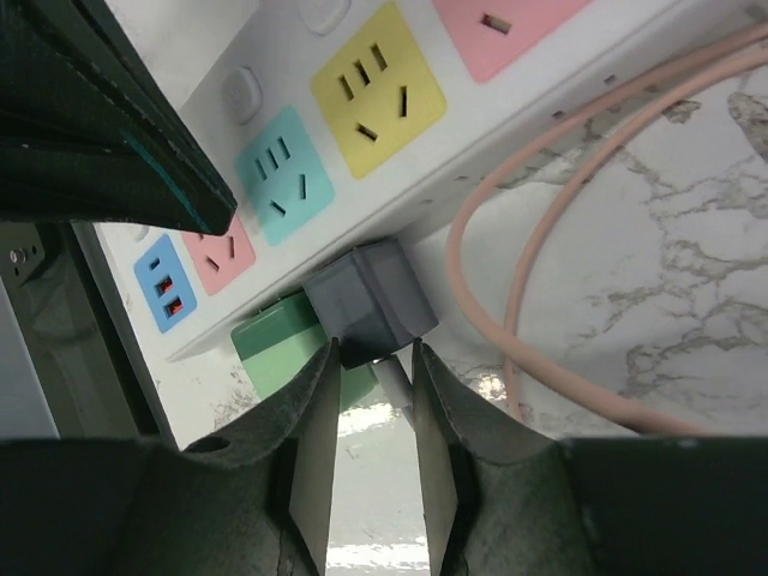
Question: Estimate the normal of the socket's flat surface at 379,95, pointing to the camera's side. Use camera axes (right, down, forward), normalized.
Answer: [-0.55, 0.19, -0.81]

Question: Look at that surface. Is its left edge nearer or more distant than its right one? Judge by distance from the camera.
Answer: More distant.

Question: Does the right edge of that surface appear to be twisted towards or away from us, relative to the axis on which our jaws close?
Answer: Towards us.

